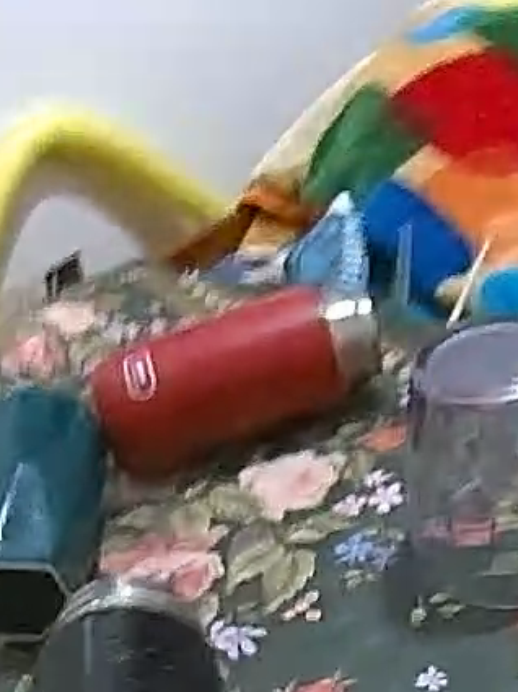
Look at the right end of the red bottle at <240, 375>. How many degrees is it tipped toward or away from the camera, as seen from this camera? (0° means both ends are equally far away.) Away by 2°.
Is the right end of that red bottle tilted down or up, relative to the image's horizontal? Up.
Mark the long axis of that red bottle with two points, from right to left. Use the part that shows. <378, 319> and <104, 437>
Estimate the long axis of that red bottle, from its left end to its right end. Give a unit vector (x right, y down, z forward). x=0.93, y=-0.37, z=0.07
